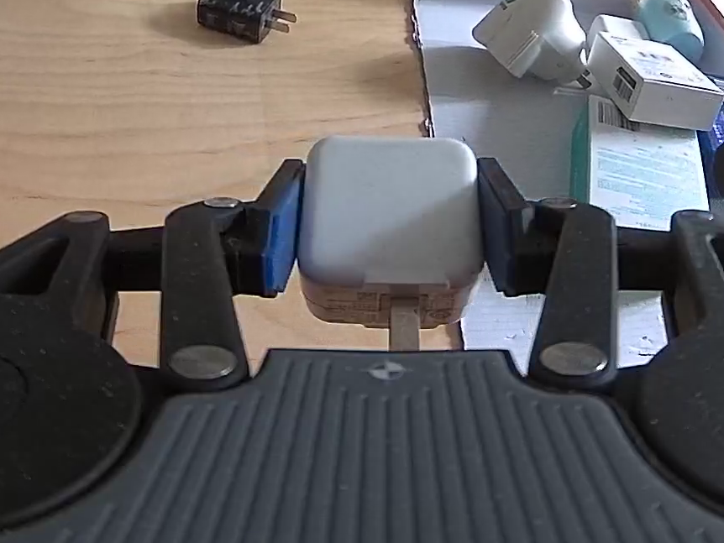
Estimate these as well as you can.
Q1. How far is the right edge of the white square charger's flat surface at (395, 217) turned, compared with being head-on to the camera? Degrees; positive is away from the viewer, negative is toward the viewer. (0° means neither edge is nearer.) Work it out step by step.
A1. Normal (right, down, forward): x=0.00, y=-0.41, z=-0.91
Result: 3

